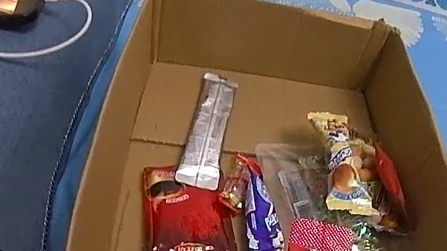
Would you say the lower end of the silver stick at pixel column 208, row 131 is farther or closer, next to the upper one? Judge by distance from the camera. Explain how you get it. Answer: Ends: lower column 194, row 187; upper column 222, row 75
Axis, upper to lower (right, down, forward): x=-0.15, y=0.68, z=-0.72
Result: closer
